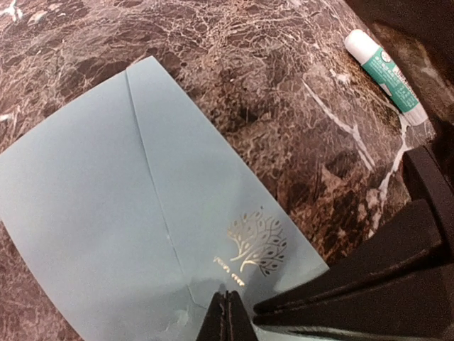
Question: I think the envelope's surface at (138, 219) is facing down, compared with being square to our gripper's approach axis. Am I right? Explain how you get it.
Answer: Normal (right, down, forward): (0.22, -0.26, -0.94)
Fingers: (-0.02, -0.40, 0.92)
Result: Nope

